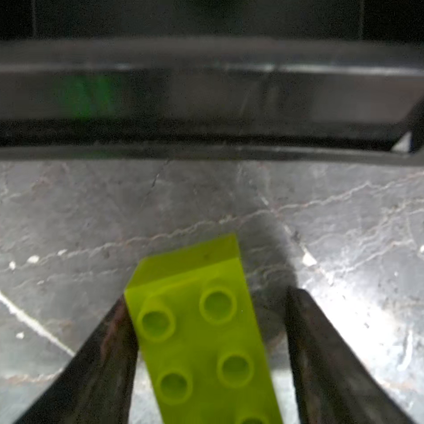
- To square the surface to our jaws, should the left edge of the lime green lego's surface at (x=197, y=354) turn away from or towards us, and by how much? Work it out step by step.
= Normal (right, down, forward): x=-0.04, y=0.17, z=-0.98
Line between the fingertips: x=1.00, y=-0.01, z=0.01
Result: turn it 3° towards us
